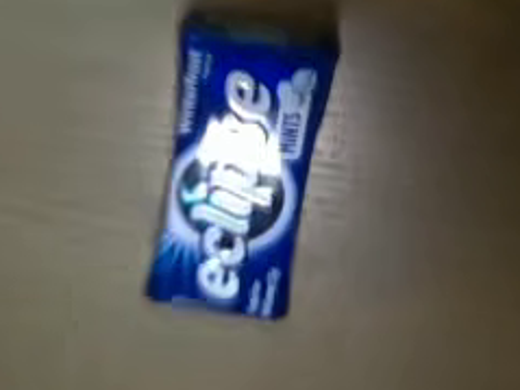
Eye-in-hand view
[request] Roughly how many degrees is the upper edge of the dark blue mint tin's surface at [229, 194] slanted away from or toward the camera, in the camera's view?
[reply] Toward the camera by 25 degrees.
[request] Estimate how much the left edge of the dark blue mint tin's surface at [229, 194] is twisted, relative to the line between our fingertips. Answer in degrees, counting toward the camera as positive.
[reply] -2
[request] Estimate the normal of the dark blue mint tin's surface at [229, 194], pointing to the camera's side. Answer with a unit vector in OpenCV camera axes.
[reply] x=-0.06, y=0.42, z=-0.91
